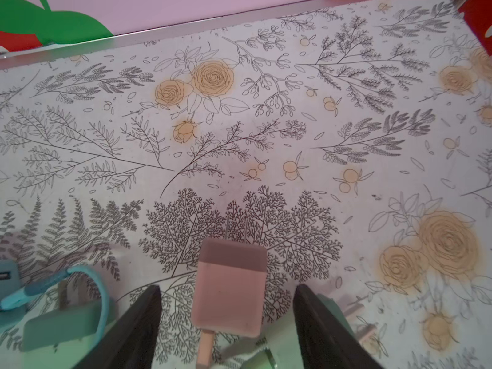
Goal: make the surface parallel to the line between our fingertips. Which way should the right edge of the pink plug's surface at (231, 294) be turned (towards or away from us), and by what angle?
Turn it 2° away from us.

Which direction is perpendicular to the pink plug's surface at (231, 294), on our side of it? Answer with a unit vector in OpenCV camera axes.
[0.06, -0.20, -0.98]

